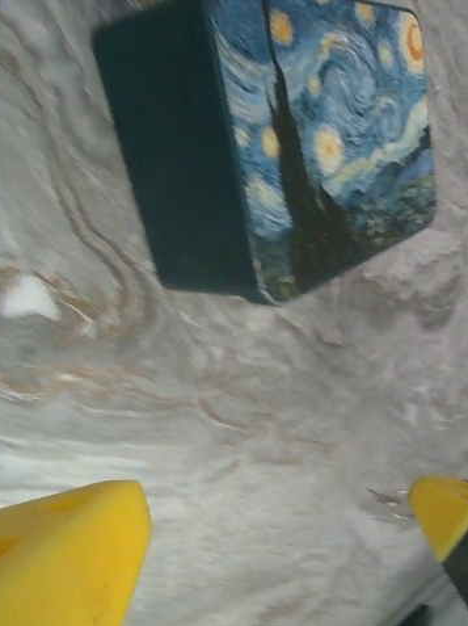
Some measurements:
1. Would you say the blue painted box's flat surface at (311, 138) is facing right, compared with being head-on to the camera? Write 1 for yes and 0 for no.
1
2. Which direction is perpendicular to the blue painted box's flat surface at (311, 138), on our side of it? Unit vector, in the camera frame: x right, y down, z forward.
[0.68, 0.09, -0.73]
